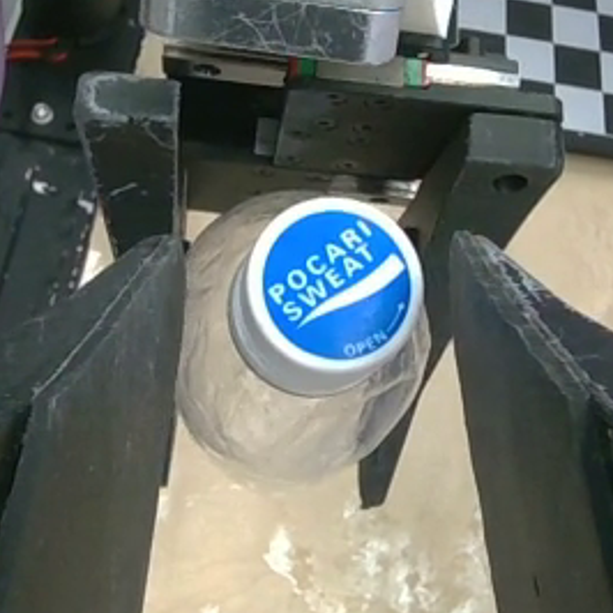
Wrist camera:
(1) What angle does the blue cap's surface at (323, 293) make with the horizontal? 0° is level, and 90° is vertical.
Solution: 10 deg
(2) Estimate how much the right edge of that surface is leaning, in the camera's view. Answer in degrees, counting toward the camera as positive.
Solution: -5
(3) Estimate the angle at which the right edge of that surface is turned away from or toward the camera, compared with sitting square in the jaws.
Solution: Away by 5 deg
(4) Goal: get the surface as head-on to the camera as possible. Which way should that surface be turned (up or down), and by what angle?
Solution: Turn it down by 10 deg
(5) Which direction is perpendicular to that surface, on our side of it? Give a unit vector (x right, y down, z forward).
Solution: x=0.07, y=-0.17, z=-0.98
